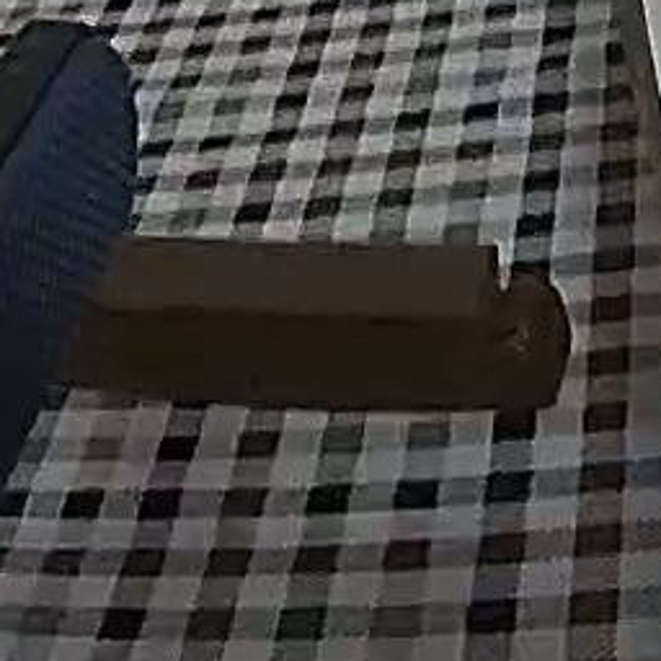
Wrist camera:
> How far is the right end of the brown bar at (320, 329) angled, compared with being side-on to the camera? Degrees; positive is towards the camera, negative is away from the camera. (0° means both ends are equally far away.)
26
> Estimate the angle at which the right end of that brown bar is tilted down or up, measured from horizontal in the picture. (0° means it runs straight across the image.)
Down by 3 degrees
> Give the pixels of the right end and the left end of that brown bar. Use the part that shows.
(569, 336) and (72, 311)
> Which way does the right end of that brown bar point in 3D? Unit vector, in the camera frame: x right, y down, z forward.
x=0.91, y=0.03, z=-0.42
